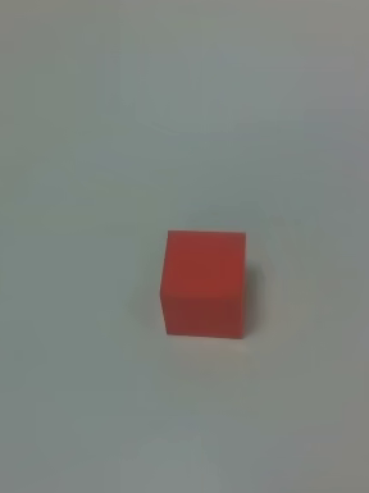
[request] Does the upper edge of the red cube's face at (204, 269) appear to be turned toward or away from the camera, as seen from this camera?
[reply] away
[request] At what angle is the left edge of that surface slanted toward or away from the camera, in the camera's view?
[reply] away by 4°
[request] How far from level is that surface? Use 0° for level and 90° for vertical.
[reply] 1°
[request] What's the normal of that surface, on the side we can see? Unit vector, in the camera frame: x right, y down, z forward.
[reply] x=-0.08, y=-0.61, z=-0.79
